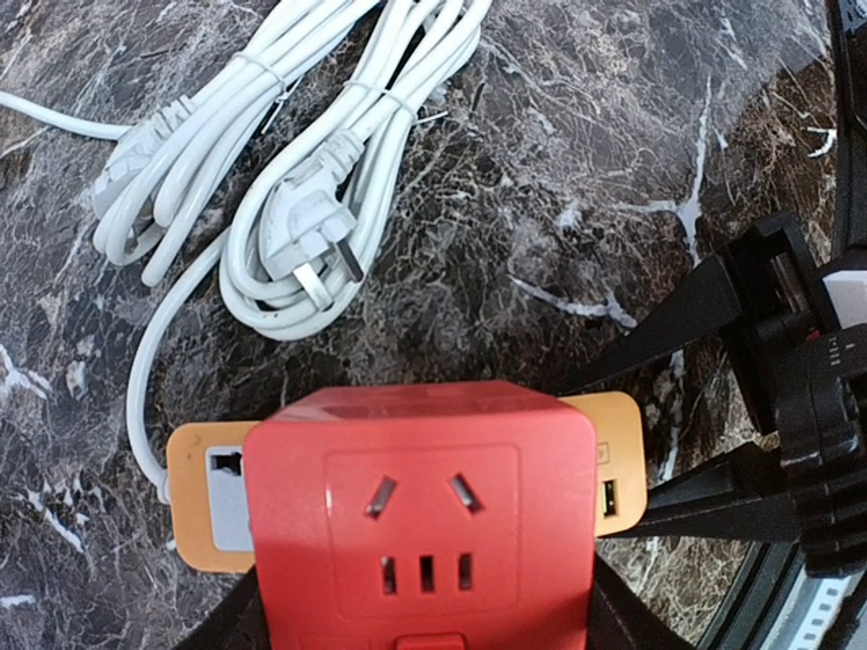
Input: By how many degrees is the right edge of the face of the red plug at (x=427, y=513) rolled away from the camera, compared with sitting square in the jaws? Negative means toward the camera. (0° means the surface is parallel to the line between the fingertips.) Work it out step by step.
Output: Normal (right, down, forward): [0.06, -0.04, -1.00]
Line between the fingertips: [1.00, -0.02, 0.01]
Result: 3
